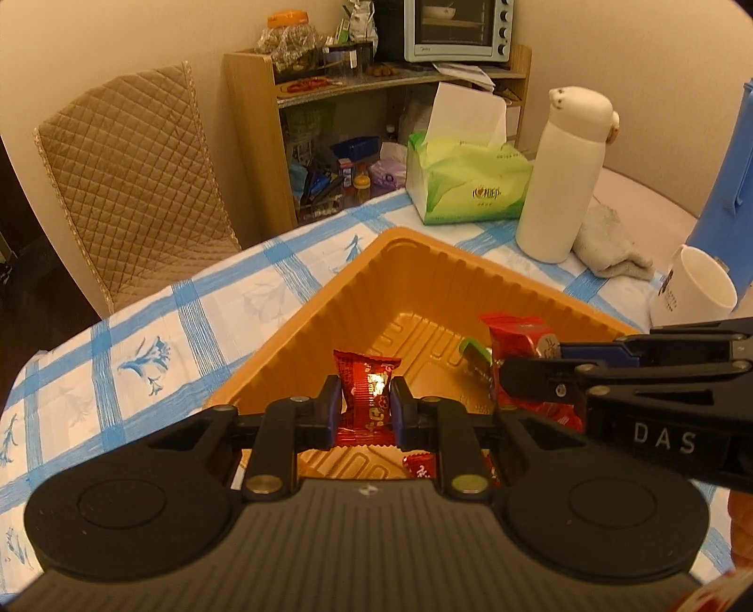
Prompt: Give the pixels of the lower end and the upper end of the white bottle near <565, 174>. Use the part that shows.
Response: <537, 260> and <585, 88>

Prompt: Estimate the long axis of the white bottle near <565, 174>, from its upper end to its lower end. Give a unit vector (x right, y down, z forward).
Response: x=0.00, y=0.68, z=0.74

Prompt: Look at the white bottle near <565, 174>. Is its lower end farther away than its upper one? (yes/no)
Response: yes

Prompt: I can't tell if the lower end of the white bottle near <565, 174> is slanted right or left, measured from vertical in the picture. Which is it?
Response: left

